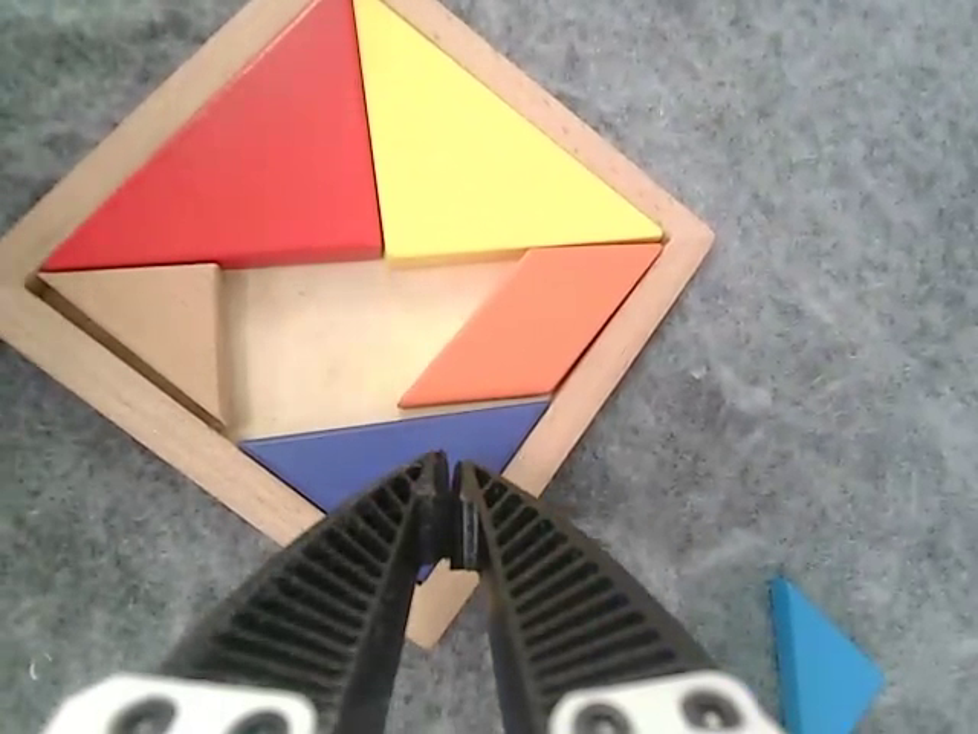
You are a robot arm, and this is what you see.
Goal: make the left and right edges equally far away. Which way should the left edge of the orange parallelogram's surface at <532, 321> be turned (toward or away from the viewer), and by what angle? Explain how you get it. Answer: Normal (right, down, forward): x=0.18, y=-0.16, z=-0.97
Result: turn it away from the viewer by 14 degrees
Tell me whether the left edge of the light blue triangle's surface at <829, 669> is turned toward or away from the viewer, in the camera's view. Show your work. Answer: Normal (right, down, forward): x=0.17, y=-0.17, z=-0.97
Result: toward
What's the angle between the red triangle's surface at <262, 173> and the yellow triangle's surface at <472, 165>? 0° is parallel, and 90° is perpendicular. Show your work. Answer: Normal (right, down, forward): x=0.20, y=-0.17, z=-0.97
Other normal: x=0.21, y=-0.17, z=-0.96
Result: 0 degrees
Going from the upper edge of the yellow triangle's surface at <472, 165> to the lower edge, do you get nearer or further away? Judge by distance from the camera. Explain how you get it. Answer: Normal (right, down, forward): x=0.21, y=-0.17, z=-0.96
Result: nearer
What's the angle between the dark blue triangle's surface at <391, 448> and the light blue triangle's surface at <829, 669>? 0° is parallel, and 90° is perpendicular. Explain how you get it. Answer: Normal (right, down, forward): x=0.17, y=-0.18, z=-0.97
Other normal: x=0.17, y=-0.17, z=-0.97
Result: 0 degrees
